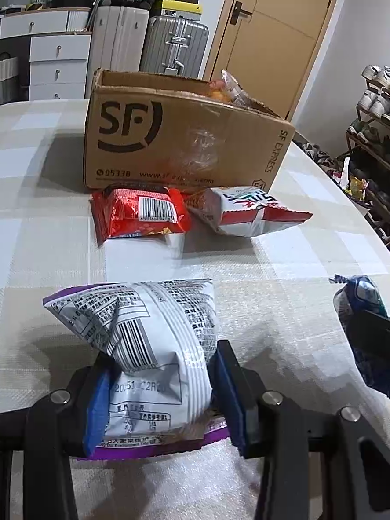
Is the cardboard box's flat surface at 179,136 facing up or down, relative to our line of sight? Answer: Down.
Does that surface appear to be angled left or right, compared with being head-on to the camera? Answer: Right.
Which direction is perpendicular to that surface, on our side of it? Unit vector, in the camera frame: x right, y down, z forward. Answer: (0.24, 0.72, -0.65)
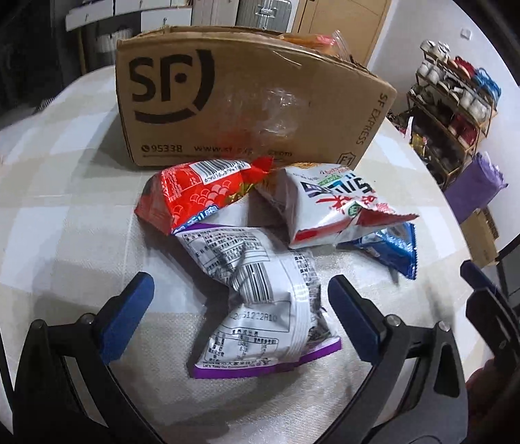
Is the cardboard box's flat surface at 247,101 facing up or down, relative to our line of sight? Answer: Down.
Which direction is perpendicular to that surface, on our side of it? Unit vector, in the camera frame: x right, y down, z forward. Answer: (0.14, 0.83, -0.54)
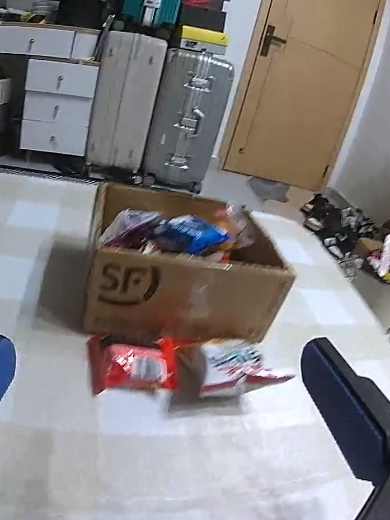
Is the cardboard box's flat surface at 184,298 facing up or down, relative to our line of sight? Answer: Down.
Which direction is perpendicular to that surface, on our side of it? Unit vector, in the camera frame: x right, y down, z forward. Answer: (0.16, 0.56, -0.81)
